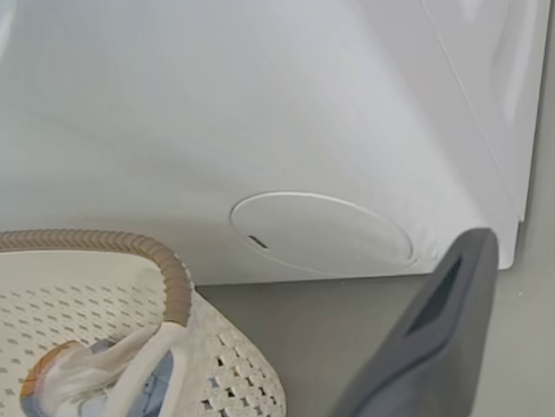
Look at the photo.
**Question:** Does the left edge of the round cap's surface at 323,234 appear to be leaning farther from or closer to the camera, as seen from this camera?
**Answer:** Farther from the camera

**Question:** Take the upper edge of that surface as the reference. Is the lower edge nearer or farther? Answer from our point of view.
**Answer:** Farther

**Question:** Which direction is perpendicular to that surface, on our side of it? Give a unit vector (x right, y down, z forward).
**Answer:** [-0.27, 0.85, -0.46]

